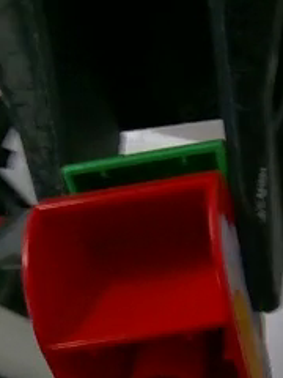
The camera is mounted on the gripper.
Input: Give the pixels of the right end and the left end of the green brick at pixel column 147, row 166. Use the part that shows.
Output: column 226, row 153 and column 64, row 181
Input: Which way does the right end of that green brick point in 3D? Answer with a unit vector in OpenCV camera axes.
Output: [0.95, -0.20, -0.24]
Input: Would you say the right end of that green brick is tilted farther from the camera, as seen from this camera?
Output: no
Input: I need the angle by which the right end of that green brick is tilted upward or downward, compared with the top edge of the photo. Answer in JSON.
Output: {"direction": "up", "degrees": 10}
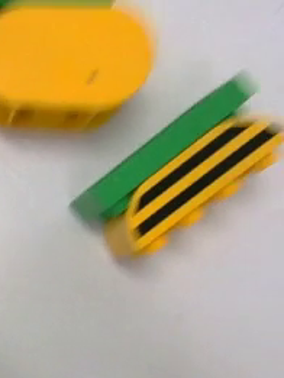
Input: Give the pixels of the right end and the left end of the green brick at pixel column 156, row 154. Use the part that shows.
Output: column 248, row 78 and column 81, row 218
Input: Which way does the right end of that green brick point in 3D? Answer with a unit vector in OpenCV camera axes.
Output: [0.70, -0.62, 0.34]
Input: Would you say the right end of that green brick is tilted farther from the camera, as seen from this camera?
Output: yes
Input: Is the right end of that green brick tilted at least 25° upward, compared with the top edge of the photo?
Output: yes
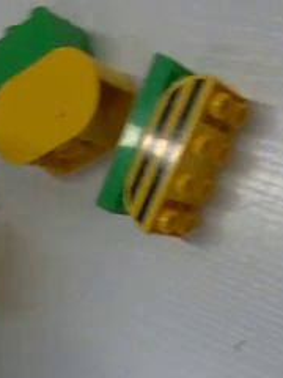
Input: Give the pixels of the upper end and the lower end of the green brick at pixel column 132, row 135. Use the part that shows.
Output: column 165, row 55 and column 102, row 208
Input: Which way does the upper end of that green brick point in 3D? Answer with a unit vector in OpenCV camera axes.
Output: [0.41, -0.91, -0.11]
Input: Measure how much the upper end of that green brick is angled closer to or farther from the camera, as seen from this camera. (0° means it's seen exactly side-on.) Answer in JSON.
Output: {"direction": "closer", "degrees": 2}
